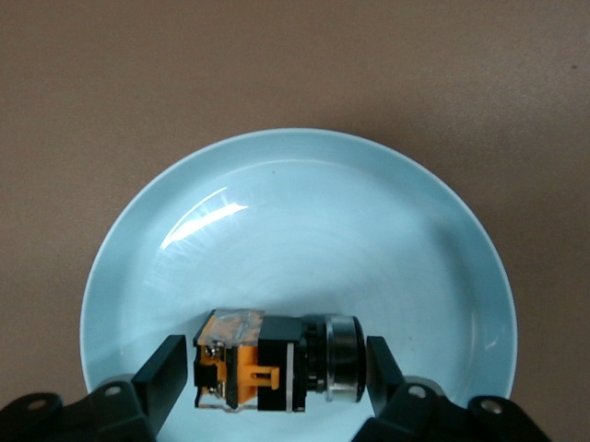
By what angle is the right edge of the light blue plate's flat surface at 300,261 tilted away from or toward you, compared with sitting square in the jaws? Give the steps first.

Normal (right, down, forward): [-0.03, 0.12, -0.99]
Line between the fingertips: [1.00, -0.02, -0.01]
Result: 1 degree toward

